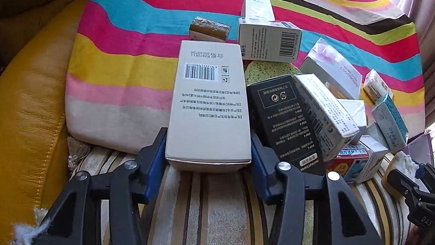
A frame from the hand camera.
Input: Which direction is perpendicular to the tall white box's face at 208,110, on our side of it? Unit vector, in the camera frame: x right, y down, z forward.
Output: [0.11, -0.38, -0.92]
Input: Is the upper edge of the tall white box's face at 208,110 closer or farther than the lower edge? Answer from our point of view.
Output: Farther
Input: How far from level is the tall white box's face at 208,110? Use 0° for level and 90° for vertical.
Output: 3 deg
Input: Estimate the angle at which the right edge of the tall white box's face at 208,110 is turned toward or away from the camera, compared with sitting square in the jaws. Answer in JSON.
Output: {"direction": "away", "degrees": 2}
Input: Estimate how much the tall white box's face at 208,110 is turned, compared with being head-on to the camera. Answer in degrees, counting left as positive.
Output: -4
